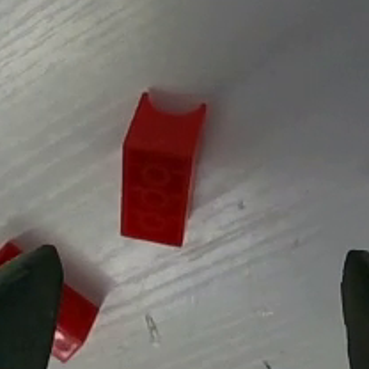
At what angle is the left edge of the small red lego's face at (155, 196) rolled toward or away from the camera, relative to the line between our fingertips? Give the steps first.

Normal (right, down, forward): [-0.13, 0.65, -0.75]
Line between the fingertips: [1.00, 0.00, -0.07]
Result: Away by 5 deg.

